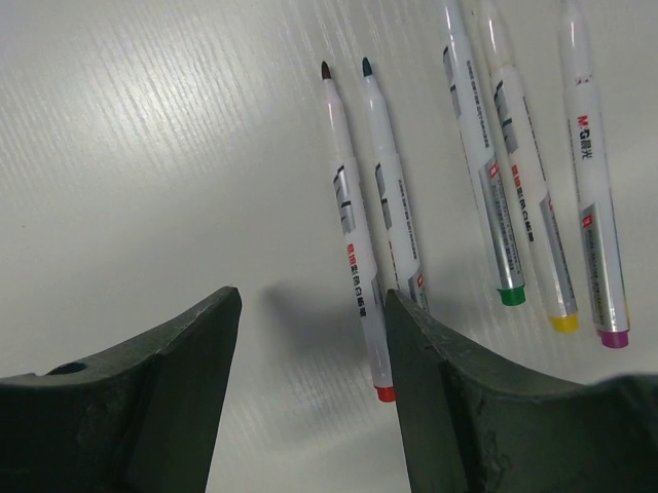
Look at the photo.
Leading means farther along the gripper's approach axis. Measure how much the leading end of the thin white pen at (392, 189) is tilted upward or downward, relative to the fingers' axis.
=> 47 degrees upward.
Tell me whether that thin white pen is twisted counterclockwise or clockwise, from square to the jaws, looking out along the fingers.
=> Counterclockwise.
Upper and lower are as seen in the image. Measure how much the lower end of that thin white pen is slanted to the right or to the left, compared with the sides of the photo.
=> 11 degrees to the right.
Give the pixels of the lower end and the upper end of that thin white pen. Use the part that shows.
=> (415, 312) and (367, 57)
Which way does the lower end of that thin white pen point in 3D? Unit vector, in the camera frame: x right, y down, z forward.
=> [0.20, 0.97, 0.10]
